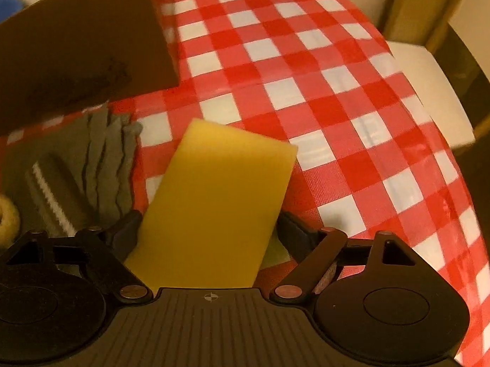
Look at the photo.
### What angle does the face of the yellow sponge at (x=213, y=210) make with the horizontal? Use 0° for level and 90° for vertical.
6°

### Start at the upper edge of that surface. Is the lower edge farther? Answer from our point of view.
no

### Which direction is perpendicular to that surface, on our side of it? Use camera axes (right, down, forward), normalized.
(0.07, -0.34, -0.94)

